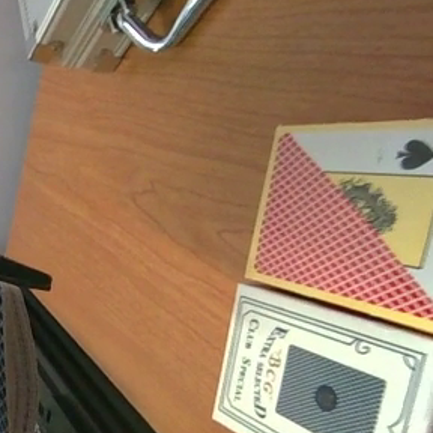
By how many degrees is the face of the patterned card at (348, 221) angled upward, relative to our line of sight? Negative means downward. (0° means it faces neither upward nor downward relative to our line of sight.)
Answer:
6
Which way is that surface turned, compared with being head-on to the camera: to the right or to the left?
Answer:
to the left
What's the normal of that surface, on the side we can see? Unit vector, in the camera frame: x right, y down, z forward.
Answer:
x=-0.78, y=-0.08, z=-0.62
